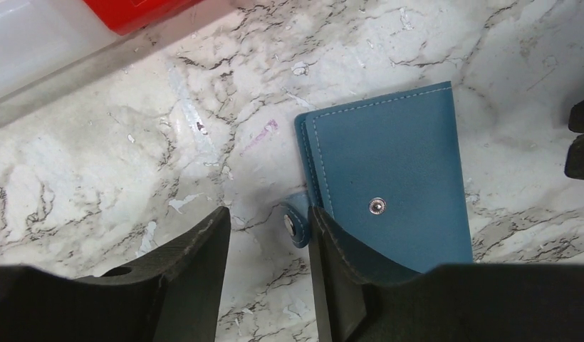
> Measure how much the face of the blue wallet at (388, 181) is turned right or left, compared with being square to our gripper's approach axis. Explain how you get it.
Normal (right, down, forward): (0.10, 0.11, -0.99)
Fingers: (-0.02, -0.76, 0.65)
Result: Right by 5 degrees
